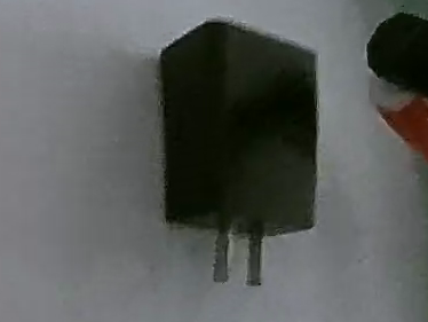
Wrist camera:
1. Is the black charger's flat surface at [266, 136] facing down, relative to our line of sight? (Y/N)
N
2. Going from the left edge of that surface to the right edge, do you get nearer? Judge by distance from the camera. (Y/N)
N
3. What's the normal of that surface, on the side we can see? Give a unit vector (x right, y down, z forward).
(0.63, -0.09, -0.77)
